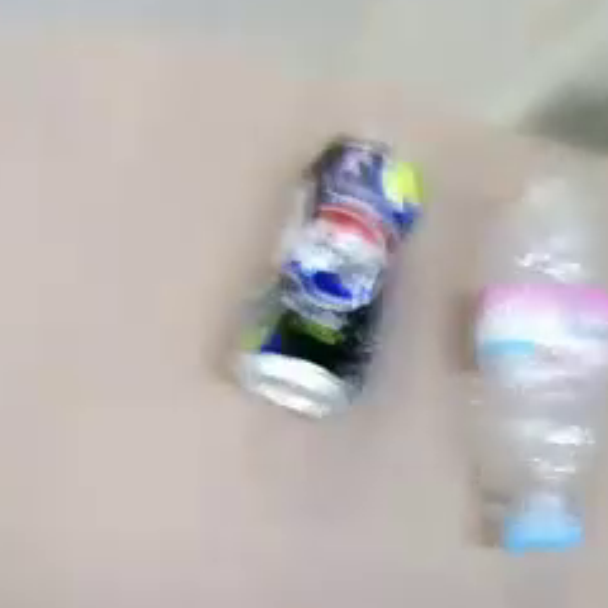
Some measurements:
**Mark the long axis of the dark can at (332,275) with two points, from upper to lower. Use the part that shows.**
(380,142) and (291,411)

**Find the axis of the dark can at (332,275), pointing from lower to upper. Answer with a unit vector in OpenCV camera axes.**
x=0.29, y=-0.91, z=0.28

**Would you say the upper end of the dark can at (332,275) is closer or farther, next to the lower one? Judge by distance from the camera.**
Farther.

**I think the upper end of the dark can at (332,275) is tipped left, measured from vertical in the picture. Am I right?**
No.

